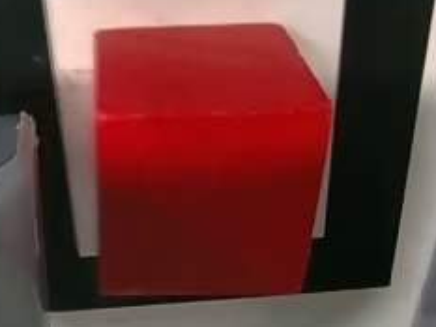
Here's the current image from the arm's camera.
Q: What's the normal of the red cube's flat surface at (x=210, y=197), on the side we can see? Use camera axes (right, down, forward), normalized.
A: (0.16, 0.48, -0.86)
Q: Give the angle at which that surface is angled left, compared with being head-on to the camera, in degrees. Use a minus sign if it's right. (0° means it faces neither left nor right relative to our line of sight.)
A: -10
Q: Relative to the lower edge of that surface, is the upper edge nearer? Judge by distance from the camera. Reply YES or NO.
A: YES
